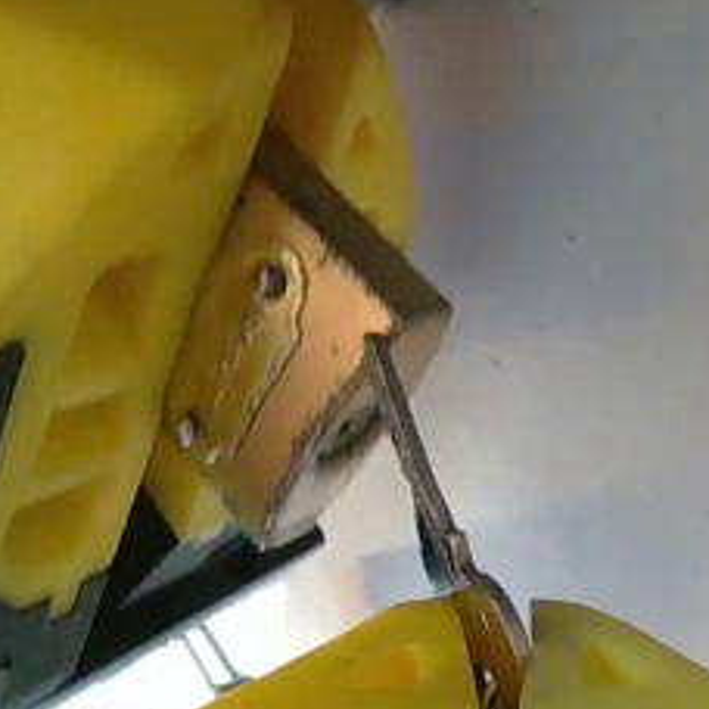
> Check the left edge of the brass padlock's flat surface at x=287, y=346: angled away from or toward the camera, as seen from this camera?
Away from the camera.
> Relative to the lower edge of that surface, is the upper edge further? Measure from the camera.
No.
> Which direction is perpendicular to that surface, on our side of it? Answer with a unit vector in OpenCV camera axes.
x=-0.50, y=0.23, z=-0.83
